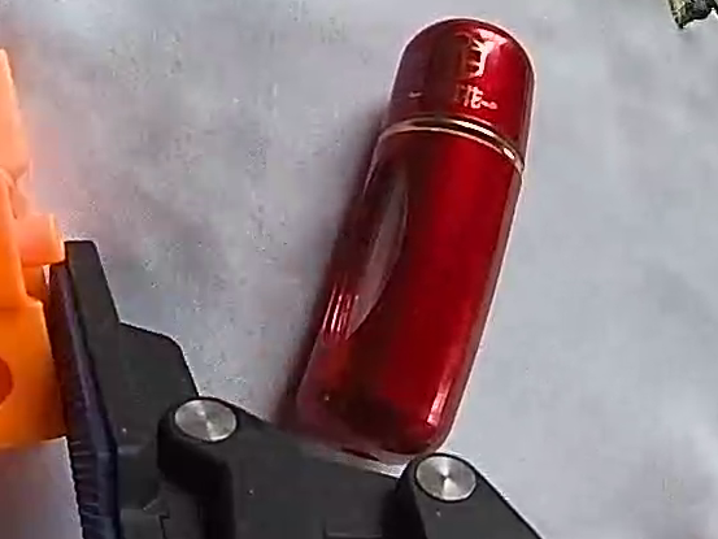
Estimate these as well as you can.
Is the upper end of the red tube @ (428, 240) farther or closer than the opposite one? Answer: Farther.
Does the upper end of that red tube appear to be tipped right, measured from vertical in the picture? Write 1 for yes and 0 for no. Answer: 1
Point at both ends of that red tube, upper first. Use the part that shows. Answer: (474, 20) and (356, 453)
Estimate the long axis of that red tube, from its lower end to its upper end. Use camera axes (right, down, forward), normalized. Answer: x=0.28, y=-0.92, z=0.27
